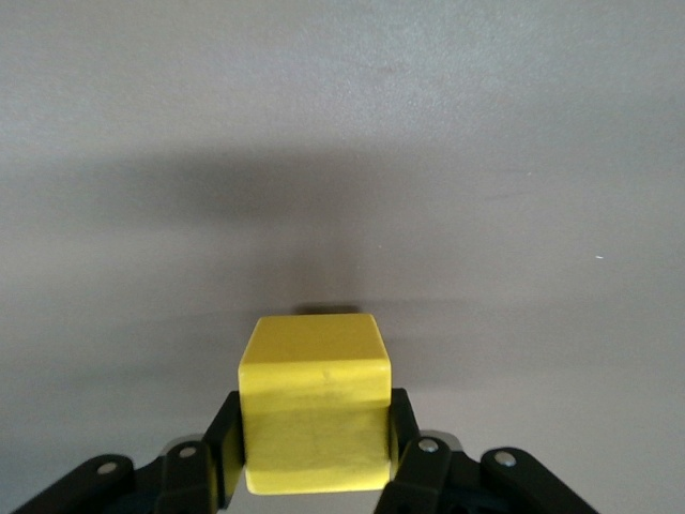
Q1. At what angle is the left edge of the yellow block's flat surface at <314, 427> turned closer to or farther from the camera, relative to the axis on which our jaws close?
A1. closer by 2°

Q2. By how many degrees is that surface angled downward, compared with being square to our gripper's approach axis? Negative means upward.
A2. 2

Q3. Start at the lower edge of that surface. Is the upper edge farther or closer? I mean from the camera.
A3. closer

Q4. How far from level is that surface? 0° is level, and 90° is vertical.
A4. 10°

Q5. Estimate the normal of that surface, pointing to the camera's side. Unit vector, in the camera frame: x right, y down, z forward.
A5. x=0.04, y=0.14, z=-0.99

